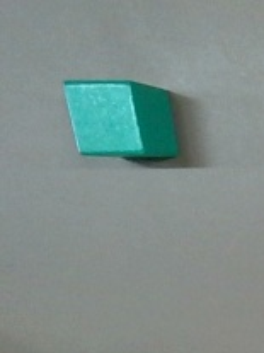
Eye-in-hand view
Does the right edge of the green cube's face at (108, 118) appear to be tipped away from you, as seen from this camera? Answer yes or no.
no
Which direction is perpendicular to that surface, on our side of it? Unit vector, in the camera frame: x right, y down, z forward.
(-0.50, 0.02, -0.87)
